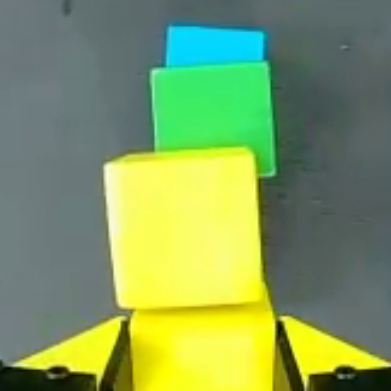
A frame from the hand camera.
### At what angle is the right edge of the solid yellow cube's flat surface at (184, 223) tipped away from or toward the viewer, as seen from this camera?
Toward the viewer by 4°

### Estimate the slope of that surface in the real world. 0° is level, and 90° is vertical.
1°

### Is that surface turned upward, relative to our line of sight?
Nope

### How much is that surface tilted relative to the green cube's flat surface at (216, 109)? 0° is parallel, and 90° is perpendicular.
1°

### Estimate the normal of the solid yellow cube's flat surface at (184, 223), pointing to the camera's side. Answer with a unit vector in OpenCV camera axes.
[-0.05, 0.14, -0.99]

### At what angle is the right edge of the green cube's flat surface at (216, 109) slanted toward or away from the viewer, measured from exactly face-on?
0°

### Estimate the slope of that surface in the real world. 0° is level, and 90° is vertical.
1°

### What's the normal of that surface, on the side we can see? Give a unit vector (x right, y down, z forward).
[-0.04, 0.16, -0.99]

